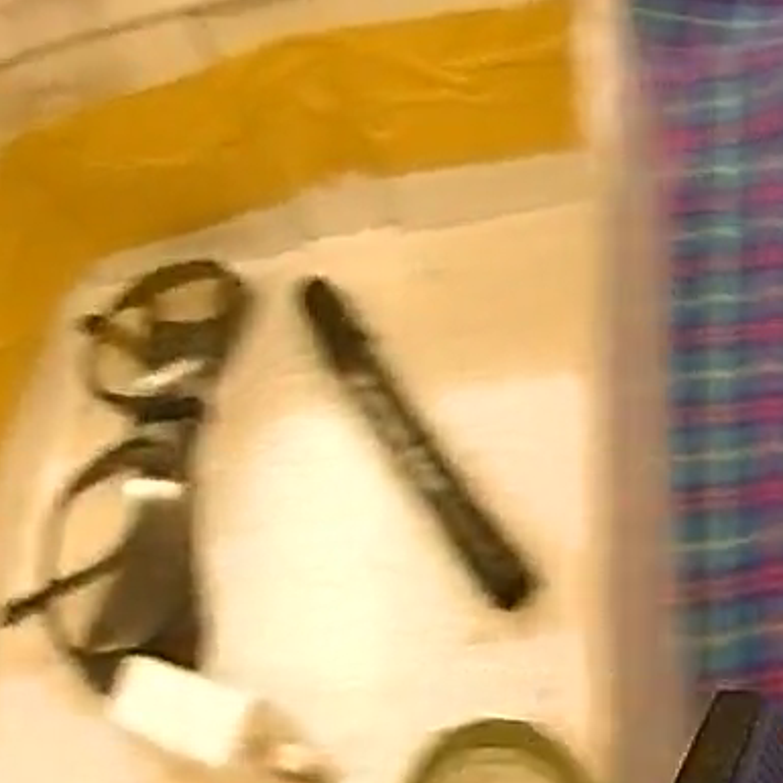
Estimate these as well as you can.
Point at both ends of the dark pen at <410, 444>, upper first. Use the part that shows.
<304, 281> and <523, 604>
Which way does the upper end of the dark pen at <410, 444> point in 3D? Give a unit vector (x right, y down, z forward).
[-0.42, -0.60, 0.68]
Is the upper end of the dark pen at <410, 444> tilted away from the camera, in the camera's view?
Yep
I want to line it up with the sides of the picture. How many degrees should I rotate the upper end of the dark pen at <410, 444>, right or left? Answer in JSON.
{"turn": "right", "degrees": 34}
